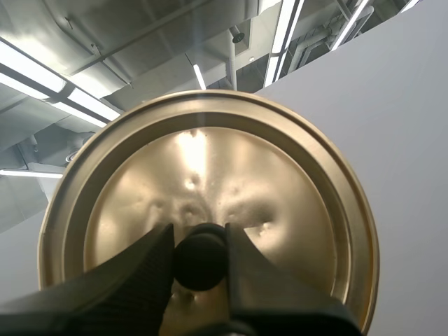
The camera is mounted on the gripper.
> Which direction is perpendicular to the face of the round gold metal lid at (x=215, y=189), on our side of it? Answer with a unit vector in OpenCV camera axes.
x=-0.05, y=-0.11, z=-0.99
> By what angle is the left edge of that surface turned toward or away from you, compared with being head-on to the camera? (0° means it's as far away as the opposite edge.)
4° away
